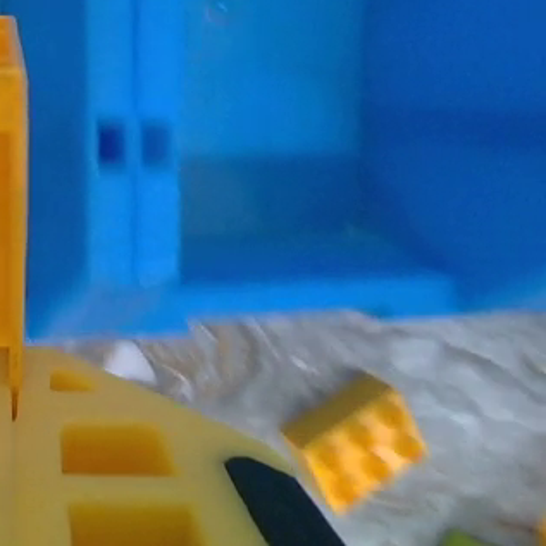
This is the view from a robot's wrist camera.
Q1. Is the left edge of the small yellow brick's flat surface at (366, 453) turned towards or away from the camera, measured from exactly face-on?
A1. Towards the camera.

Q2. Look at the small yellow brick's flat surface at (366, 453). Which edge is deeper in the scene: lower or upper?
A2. The lower edge.

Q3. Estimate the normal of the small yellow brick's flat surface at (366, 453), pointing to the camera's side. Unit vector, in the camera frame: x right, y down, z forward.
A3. x=0.46, y=0.22, z=-0.86

